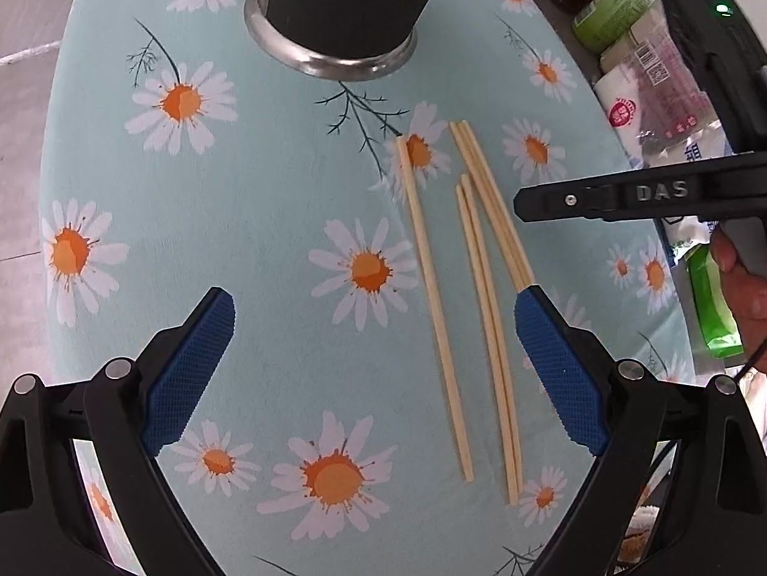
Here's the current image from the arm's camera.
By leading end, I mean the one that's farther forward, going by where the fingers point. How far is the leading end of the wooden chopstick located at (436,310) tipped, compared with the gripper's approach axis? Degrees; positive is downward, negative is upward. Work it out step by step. Ends: upper (399,136); lower (468,482)
Axis, lower to upper (right, down, forward): x=-0.18, y=-0.98, z=0.08
Fingers: x=-0.02, y=-0.50, z=0.86
Result: -55
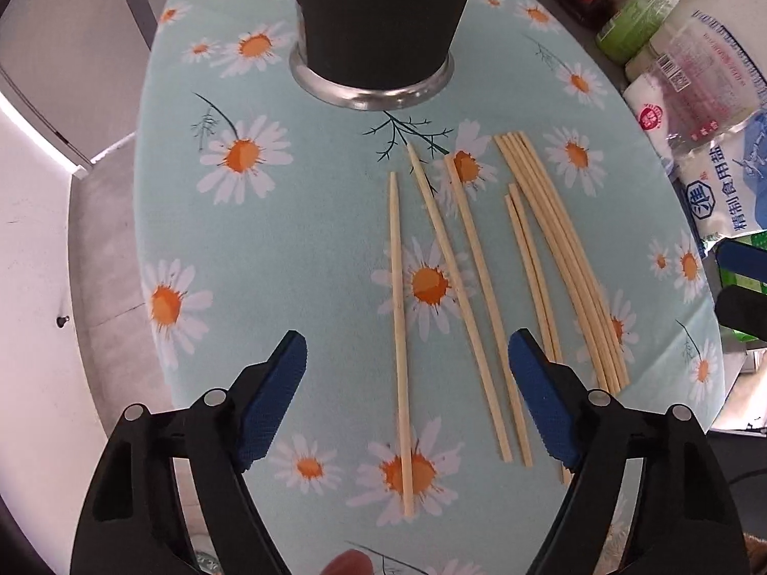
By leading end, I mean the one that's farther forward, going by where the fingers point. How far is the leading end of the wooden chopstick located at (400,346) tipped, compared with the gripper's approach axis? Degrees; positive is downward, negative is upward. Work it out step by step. Ends: upper (393,172); lower (410,516)
Axis, lower to upper (right, down, forward): x=-0.03, y=-0.99, z=0.13
Fingers: x=0.07, y=-0.37, z=0.93
Result: -61
